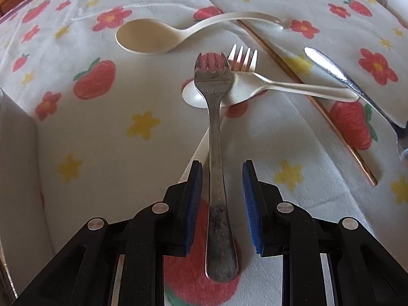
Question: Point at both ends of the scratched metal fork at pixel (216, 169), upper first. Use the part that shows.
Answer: (212, 53) and (222, 282)

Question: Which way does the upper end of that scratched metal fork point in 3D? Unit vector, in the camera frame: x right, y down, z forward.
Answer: [-0.02, -0.97, 0.24]

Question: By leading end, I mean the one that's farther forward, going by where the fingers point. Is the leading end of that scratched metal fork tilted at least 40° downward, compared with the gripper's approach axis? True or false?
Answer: False

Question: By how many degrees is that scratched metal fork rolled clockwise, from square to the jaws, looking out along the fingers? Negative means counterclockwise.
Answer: -4

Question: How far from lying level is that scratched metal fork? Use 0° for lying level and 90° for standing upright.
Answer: 7°

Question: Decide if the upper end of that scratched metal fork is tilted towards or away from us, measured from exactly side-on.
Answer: Away from us

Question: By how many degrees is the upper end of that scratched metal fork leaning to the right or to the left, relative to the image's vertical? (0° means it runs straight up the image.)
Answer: To the left by 3°

